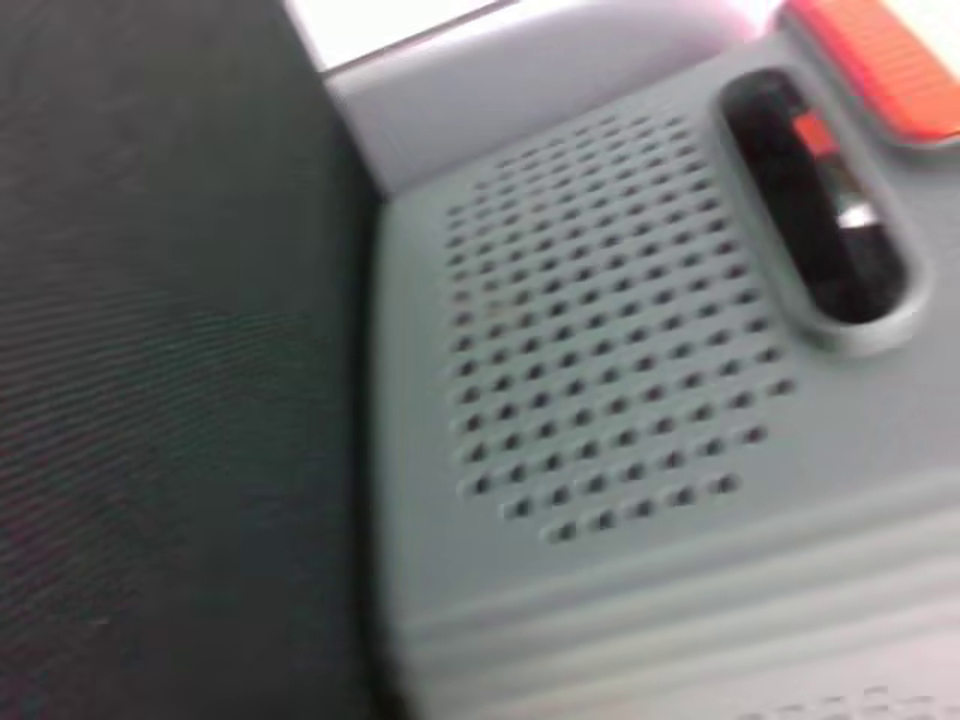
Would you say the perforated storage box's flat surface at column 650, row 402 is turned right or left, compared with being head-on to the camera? Left.
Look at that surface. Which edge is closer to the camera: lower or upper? Lower.
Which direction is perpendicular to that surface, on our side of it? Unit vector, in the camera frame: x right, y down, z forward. [-0.44, -0.58, -0.69]
